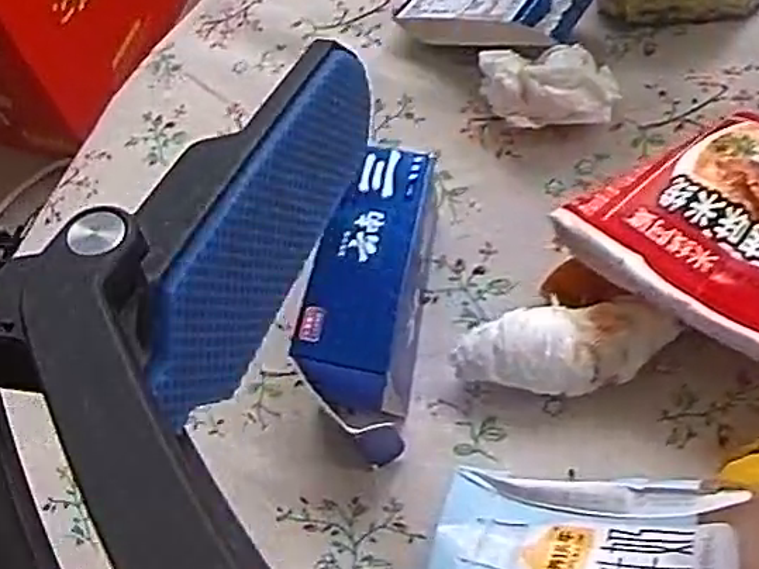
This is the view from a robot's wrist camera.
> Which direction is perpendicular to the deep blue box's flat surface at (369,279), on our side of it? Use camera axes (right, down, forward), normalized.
x=-0.22, y=-0.46, z=-0.86
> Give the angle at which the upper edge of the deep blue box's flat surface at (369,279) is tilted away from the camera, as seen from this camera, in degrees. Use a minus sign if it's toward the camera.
29
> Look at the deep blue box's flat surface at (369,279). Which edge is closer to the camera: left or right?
Right
